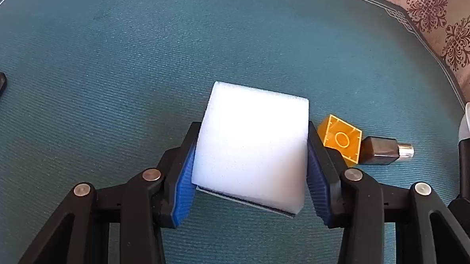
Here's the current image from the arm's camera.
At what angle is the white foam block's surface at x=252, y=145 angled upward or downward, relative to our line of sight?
16° upward
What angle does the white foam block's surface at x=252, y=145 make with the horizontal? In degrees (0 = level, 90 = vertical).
12°
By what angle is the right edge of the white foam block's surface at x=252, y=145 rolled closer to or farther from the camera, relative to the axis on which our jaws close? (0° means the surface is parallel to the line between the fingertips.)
10° farther from the camera
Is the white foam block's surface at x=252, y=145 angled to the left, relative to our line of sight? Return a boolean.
False
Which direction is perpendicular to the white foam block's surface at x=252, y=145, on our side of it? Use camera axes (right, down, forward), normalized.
(0.13, -0.32, -0.94)
